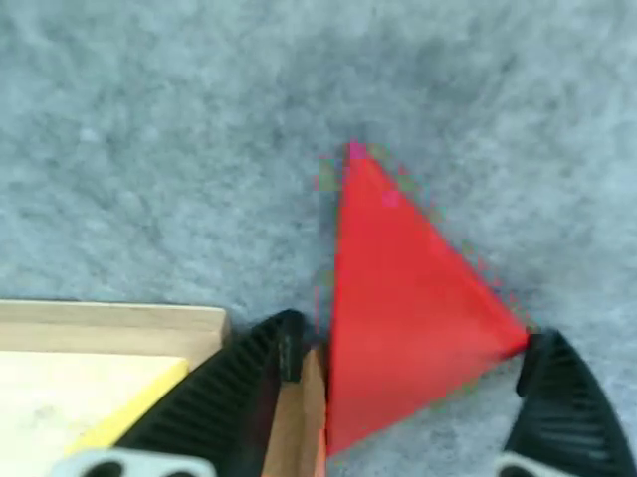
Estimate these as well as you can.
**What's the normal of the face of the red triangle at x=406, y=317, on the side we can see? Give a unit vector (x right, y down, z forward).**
(-0.03, 0.47, -0.88)

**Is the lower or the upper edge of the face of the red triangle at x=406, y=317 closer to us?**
the upper edge

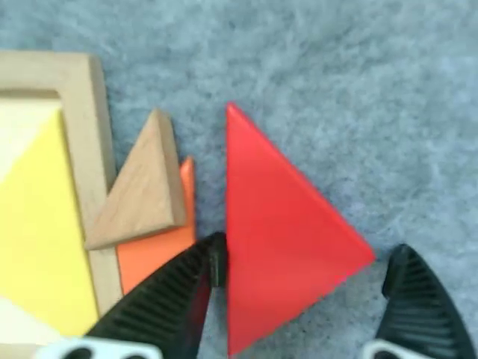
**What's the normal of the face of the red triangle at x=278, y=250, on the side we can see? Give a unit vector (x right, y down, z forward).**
(-0.12, 0.30, -0.95)

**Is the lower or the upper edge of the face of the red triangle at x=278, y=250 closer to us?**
the upper edge

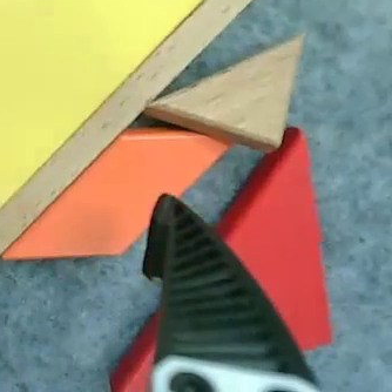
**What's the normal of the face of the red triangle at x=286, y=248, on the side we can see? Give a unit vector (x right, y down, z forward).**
(0.40, 0.32, -0.86)

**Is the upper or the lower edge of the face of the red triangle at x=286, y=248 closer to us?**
the upper edge

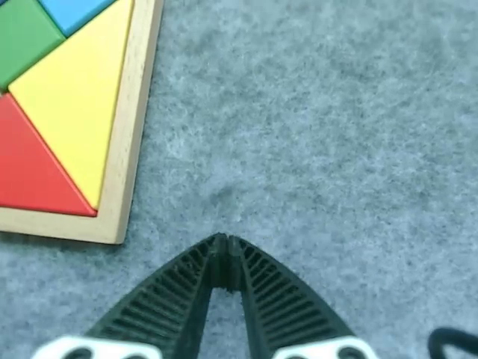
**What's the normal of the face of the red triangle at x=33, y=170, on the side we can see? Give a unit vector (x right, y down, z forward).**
(-0.12, -0.14, -0.98)

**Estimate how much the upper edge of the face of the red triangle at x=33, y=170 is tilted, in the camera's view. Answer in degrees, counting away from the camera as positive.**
12

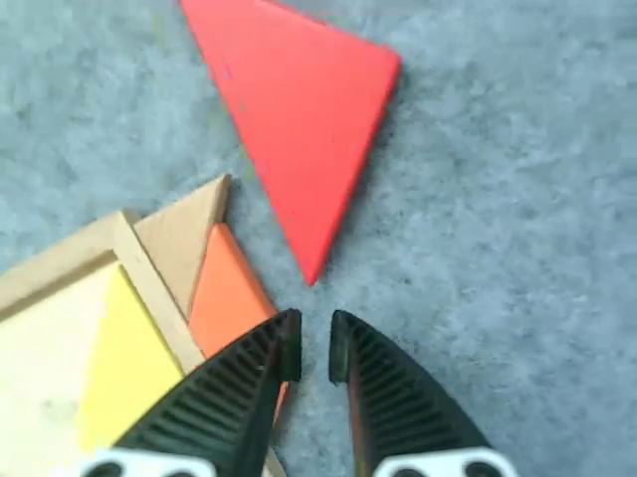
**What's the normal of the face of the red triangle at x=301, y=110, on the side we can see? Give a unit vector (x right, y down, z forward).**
(-0.21, 0.18, -0.96)

